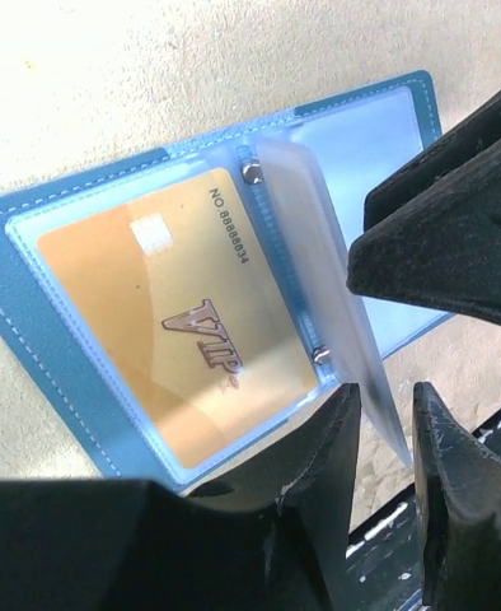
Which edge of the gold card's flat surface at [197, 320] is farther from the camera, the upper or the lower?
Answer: The lower edge
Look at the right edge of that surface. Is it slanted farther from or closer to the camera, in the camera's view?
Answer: Farther from the camera
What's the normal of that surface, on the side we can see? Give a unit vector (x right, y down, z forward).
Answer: x=0.38, y=0.25, z=-0.89
